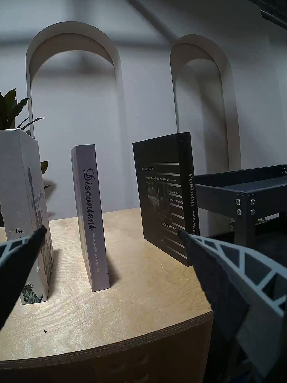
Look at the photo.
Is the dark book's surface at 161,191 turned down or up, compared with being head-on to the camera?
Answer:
down
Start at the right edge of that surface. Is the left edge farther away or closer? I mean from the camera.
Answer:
farther away
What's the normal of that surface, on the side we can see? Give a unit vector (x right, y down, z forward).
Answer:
[-0.87, 0.19, -0.46]
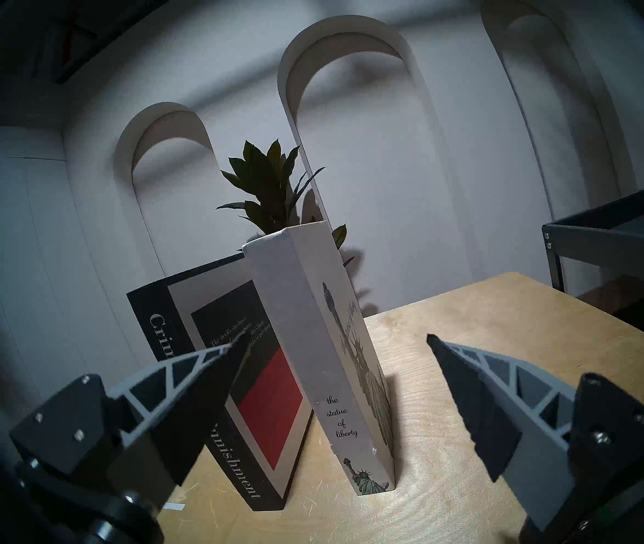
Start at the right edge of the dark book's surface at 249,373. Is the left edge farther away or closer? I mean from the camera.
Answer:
closer
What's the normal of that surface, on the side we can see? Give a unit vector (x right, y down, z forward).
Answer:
[0.92, -0.30, -0.26]
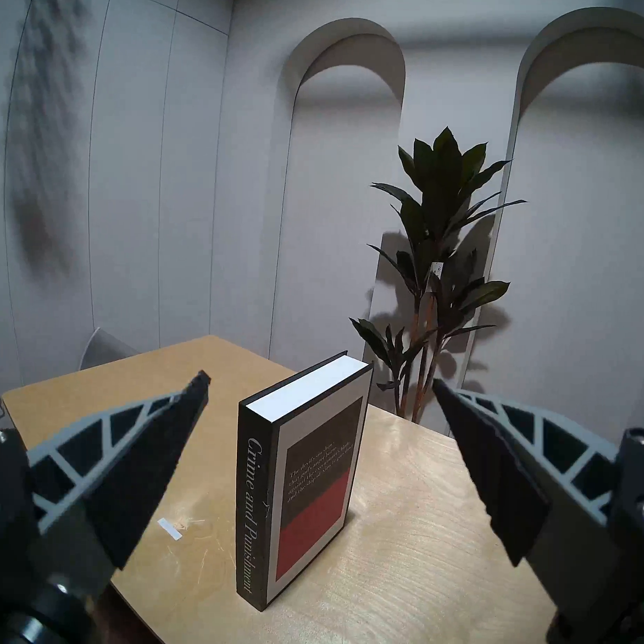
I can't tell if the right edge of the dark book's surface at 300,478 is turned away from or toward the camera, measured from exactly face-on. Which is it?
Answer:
away
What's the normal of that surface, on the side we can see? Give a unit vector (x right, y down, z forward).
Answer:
[0.79, 0.28, -0.54]
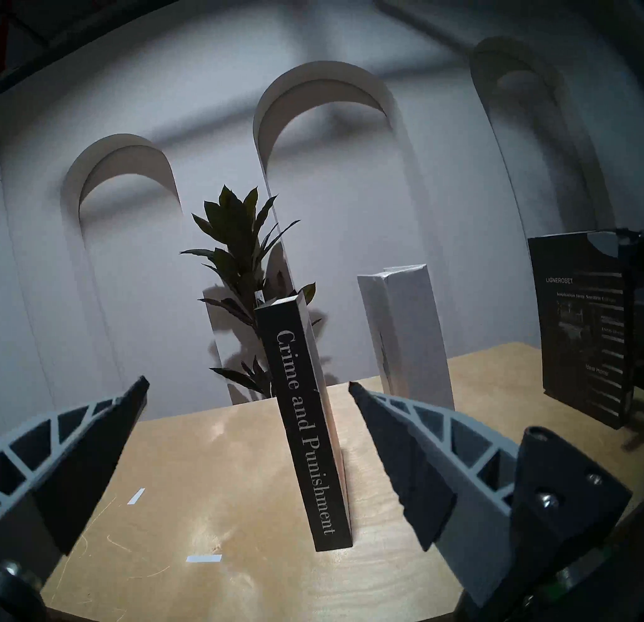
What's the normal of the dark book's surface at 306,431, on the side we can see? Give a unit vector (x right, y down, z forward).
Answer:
[0.08, 0.10, -0.99]
